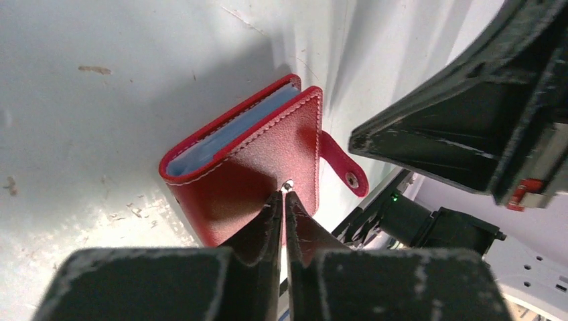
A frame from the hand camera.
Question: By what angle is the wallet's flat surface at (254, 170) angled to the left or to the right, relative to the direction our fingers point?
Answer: 45° to the right.

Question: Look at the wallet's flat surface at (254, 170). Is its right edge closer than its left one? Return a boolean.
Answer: False

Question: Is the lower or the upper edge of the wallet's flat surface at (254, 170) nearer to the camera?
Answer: The upper edge.

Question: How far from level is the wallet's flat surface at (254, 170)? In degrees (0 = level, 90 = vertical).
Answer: 3°.

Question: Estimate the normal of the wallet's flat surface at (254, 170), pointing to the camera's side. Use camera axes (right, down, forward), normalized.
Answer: x=0.70, y=0.47, z=-0.54

